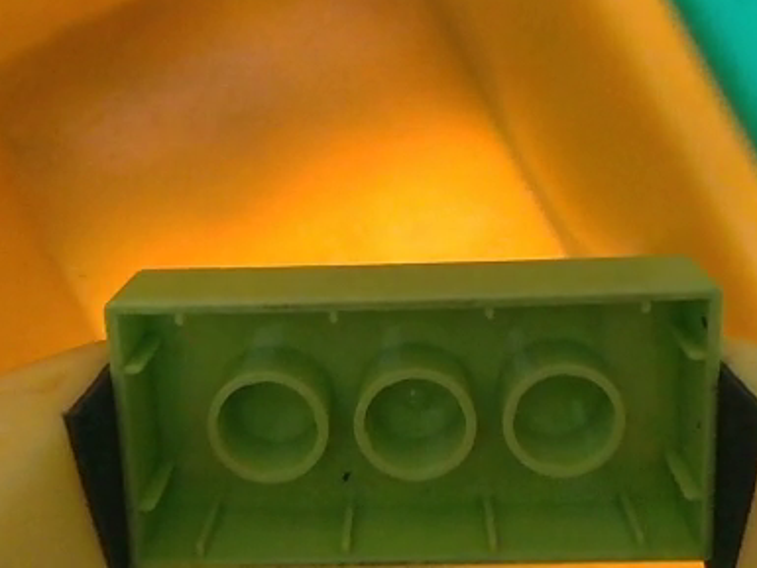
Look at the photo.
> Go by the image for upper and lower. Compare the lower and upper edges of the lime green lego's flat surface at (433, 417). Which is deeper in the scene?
lower
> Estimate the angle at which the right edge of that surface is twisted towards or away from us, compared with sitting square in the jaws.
towards by 1°
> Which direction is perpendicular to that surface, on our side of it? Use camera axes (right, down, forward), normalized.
x=-0.06, y=0.36, z=-0.93
